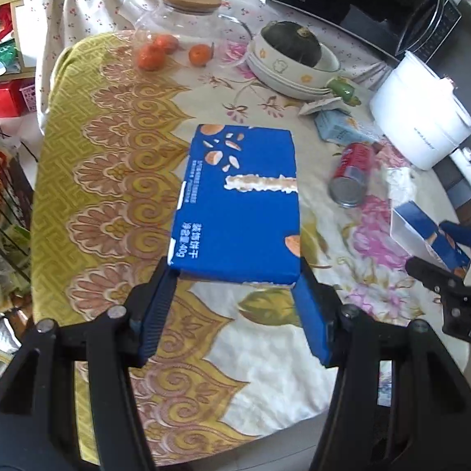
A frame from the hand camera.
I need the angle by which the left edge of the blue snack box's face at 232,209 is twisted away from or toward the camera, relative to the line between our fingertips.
0°
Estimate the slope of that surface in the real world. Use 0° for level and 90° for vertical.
17°
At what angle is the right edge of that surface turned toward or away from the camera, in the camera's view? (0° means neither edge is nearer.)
Away by 2°
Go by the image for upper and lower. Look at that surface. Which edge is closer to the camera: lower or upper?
Lower
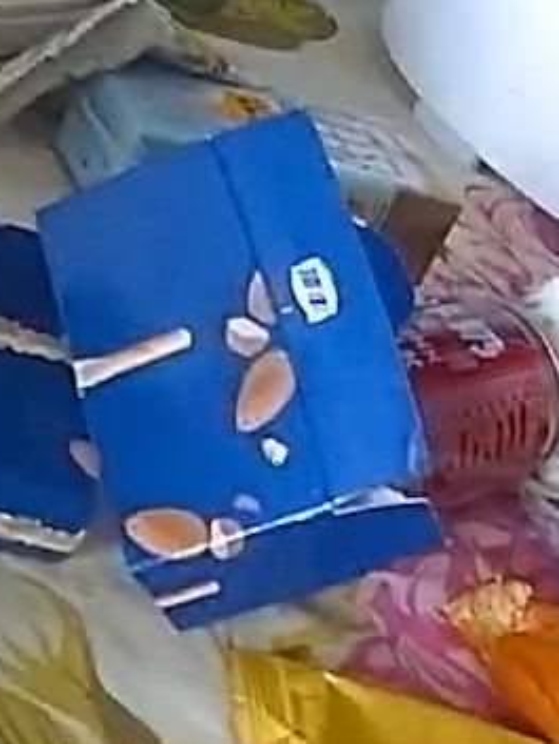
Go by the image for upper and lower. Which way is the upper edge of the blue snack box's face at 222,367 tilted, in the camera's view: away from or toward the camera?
Away
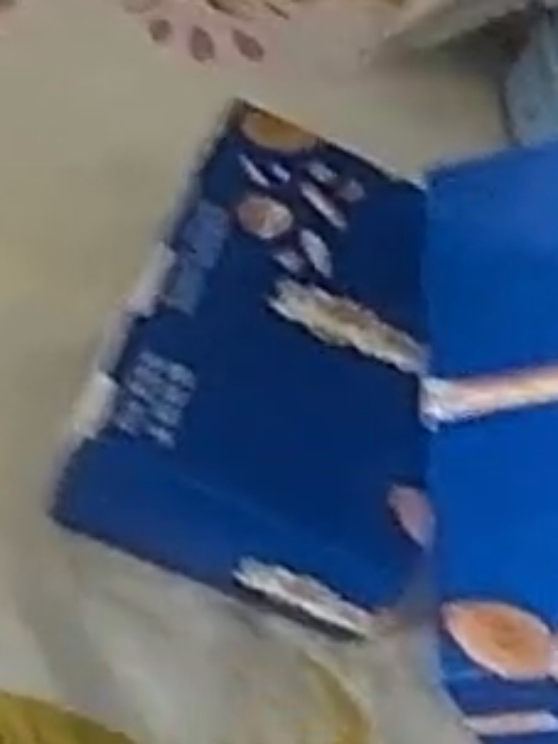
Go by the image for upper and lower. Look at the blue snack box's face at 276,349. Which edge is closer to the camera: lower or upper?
Lower
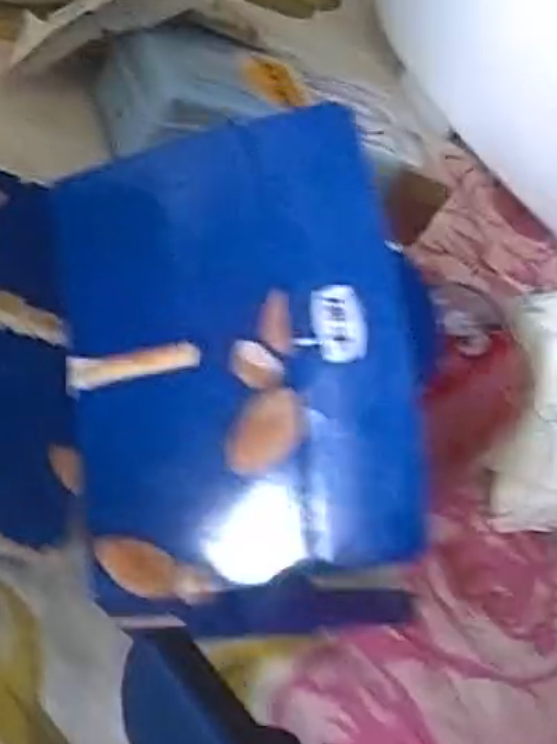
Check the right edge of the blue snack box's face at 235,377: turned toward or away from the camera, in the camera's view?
Toward
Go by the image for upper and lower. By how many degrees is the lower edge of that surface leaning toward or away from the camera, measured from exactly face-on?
Toward by 6°
